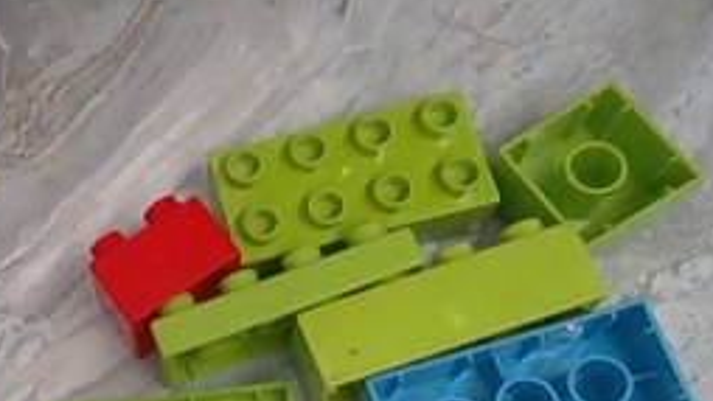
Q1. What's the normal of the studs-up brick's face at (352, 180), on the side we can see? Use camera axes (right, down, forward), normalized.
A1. x=0.10, y=-0.42, z=-0.90

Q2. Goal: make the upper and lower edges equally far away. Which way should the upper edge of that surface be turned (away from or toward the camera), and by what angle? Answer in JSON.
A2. {"turn": "toward", "degrees": 26}

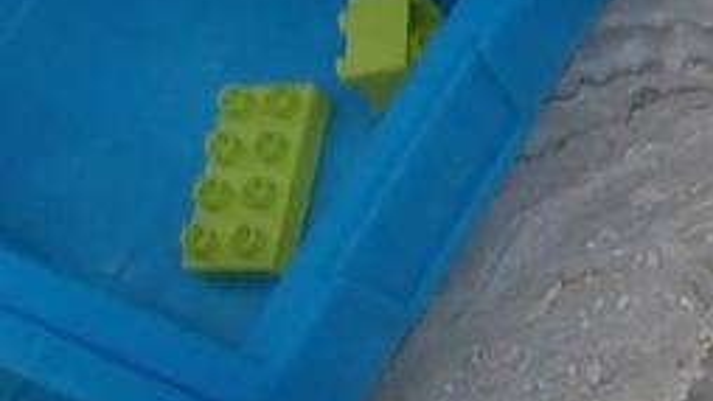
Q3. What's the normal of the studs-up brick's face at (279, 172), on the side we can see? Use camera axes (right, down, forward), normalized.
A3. x=-0.50, y=-0.44, z=-0.75

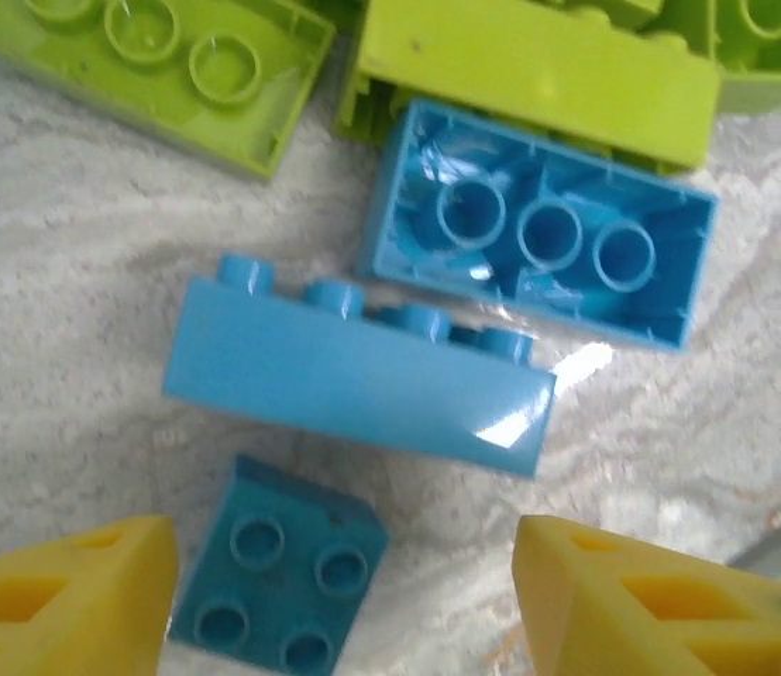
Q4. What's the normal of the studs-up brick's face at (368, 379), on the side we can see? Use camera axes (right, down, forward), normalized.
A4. x=0.24, y=0.06, z=-0.97

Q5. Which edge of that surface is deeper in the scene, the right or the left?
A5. right

